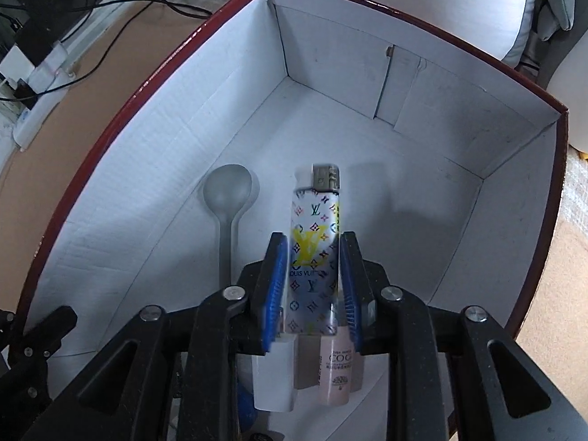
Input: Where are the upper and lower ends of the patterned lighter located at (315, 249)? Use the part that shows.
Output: (322, 164) and (307, 334)
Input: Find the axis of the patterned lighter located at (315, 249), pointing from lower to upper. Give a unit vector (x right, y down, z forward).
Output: (0.11, -0.98, 0.17)
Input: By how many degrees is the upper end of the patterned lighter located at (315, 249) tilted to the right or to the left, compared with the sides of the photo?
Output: 5 degrees to the right.
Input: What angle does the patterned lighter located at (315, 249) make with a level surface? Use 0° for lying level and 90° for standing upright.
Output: 1 degree.
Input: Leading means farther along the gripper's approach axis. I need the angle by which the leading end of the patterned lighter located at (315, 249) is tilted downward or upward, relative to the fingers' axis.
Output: 54 degrees upward.
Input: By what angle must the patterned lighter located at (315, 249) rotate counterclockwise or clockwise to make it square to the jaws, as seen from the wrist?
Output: Turn it 6 degrees counterclockwise.
